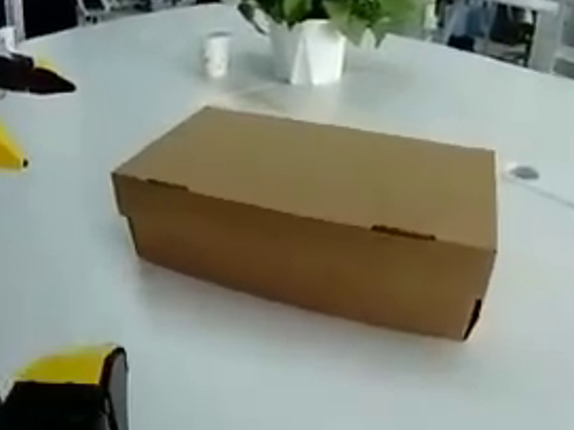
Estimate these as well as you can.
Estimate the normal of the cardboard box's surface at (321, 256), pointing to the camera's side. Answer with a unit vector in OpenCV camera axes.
[-0.37, 0.55, -0.75]
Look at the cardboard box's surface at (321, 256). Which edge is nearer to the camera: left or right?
Right
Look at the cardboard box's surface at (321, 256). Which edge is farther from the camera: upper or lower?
Lower
